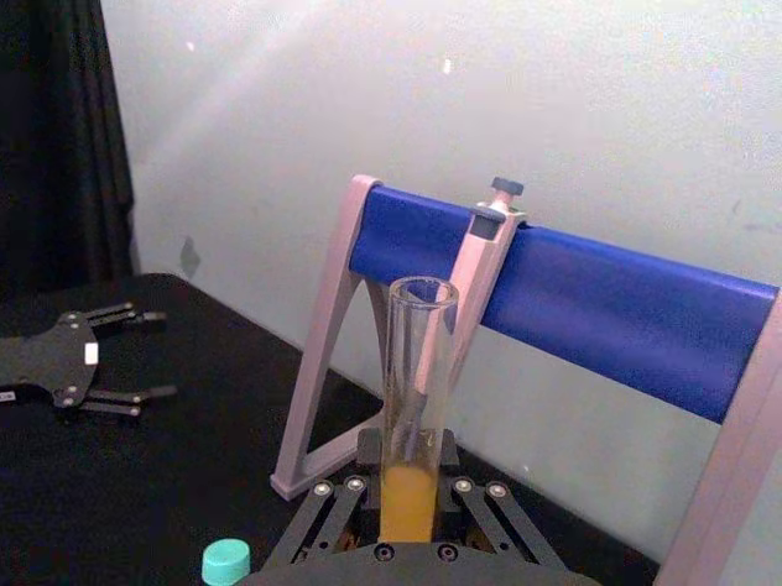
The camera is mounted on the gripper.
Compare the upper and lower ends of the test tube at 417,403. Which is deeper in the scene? Lower.
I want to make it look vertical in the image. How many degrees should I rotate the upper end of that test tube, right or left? Turn it 6 degrees left.
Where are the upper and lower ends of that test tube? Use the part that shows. 429,277 and 403,543
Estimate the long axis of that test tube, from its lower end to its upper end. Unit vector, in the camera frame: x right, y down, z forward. x=0.06, y=-0.92, z=-0.39
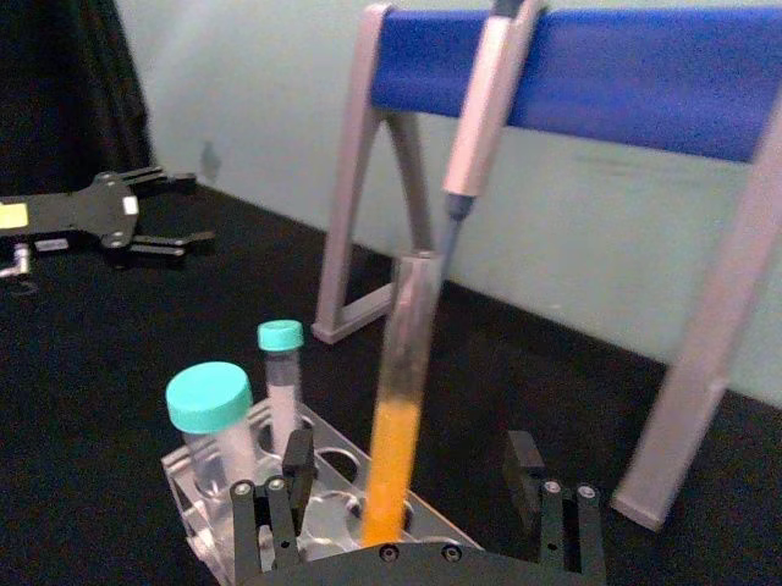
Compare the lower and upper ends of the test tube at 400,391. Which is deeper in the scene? Lower.
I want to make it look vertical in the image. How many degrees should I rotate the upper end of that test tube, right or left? Turn it 8 degrees left.
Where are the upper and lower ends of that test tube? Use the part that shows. 420,250 and 378,548
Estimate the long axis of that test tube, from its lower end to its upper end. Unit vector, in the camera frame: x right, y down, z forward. x=0.12, y=-0.95, z=-0.28
